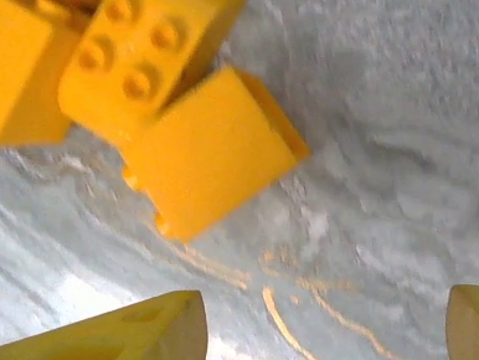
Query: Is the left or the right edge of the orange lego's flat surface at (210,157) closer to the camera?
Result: the right edge
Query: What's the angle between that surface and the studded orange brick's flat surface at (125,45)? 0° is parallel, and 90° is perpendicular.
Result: 5°
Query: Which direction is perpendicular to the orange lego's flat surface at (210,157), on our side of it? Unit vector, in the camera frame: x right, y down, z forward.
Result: (-0.27, 0.11, -0.96)
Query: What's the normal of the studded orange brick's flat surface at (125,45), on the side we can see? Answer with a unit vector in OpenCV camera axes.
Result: (-0.22, 0.04, -0.97)
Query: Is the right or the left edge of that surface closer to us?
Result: the right edge
